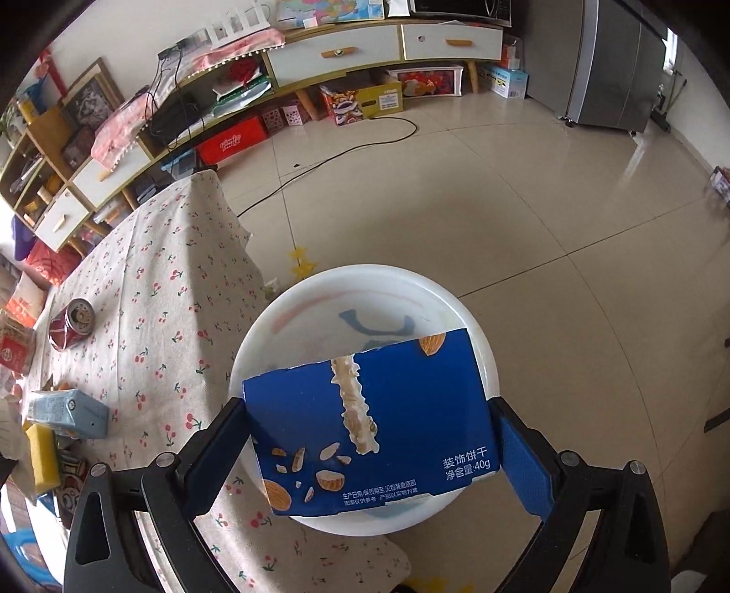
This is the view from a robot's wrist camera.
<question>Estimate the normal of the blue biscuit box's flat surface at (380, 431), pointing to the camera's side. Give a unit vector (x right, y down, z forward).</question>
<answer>(-0.12, -0.35, -0.93)</answer>
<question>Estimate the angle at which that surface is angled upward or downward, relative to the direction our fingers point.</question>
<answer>Up by 31°.</answer>
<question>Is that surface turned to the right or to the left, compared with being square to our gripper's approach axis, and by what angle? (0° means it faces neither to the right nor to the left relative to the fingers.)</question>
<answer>Left by 8°.</answer>
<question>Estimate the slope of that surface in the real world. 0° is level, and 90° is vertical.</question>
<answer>8°.</answer>
